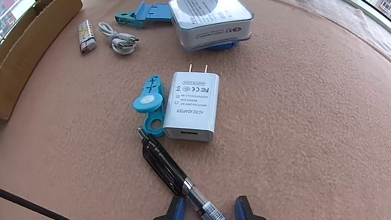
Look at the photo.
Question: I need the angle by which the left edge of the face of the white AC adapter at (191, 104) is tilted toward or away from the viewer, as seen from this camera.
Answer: away by 6°

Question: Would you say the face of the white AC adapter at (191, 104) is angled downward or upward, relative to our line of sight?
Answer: up

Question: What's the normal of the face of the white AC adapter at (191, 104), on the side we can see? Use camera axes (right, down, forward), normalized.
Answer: [-0.07, -0.46, -0.88]

